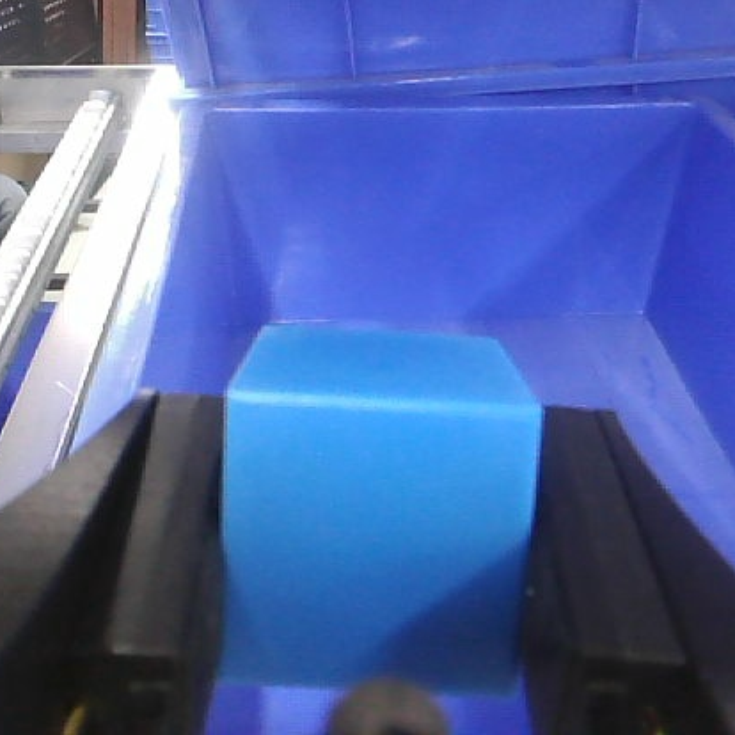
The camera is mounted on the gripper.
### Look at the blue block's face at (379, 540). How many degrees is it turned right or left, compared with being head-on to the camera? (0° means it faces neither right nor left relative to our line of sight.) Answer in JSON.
{"direction": "left", "degrees": 3}

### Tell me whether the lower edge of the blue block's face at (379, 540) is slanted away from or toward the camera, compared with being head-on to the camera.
away

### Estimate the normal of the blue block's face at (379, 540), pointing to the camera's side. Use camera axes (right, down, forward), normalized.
[-0.05, 0.38, -0.92]

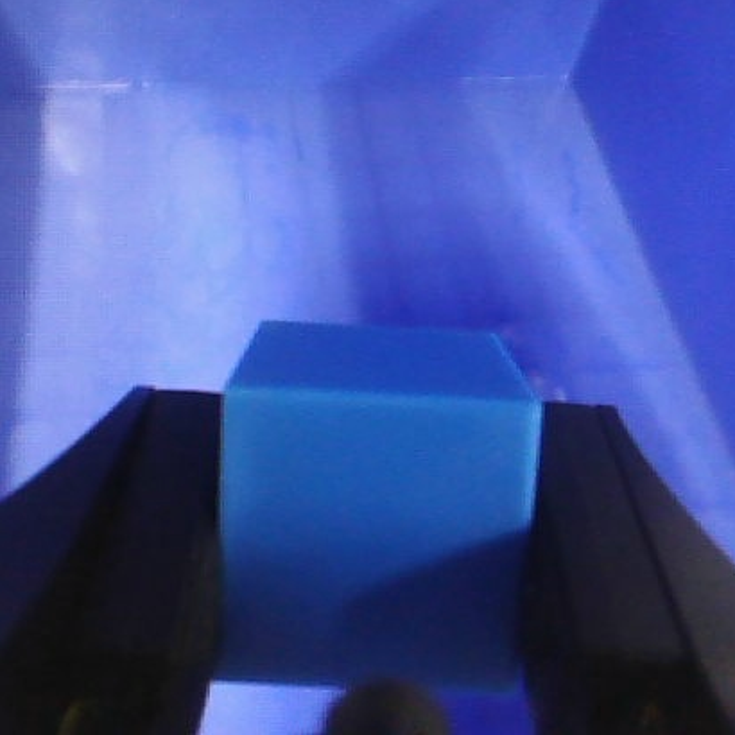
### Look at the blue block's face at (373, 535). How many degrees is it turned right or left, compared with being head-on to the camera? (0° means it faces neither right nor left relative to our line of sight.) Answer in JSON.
{"direction": "right", "degrees": 2}

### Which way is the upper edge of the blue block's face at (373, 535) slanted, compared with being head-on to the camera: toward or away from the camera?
toward

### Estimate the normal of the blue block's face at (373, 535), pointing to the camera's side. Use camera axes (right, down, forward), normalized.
[0.03, 0.27, -0.96]

